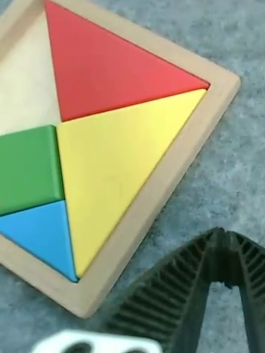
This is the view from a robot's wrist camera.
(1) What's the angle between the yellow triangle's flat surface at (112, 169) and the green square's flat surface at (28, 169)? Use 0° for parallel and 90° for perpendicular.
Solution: 0°
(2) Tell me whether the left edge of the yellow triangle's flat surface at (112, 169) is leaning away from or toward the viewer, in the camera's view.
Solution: away
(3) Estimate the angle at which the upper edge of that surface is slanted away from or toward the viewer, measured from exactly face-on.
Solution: away by 17°
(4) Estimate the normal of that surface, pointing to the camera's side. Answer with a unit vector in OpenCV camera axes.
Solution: (-0.33, -0.25, -0.91)
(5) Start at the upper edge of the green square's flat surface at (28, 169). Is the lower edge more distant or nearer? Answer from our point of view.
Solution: nearer
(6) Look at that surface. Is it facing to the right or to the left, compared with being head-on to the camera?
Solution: left
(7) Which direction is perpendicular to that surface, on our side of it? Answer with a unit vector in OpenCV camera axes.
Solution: (-0.33, -0.25, -0.91)
